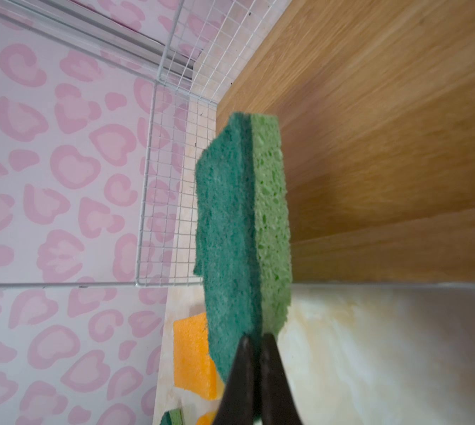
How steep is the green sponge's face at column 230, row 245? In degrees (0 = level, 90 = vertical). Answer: 8 degrees
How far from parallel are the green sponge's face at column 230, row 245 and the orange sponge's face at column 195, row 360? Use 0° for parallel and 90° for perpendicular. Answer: 8 degrees
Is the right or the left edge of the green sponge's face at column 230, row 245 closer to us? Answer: the right edge
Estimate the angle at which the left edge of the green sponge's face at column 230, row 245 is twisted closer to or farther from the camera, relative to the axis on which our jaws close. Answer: 61 degrees farther from the camera
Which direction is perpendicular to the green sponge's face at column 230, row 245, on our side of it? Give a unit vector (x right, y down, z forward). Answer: (-0.91, 0.02, -0.42)
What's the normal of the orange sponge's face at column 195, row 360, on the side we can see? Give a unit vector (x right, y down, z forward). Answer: (-0.85, -0.08, -0.51)
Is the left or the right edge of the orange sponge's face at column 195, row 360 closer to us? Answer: the right edge
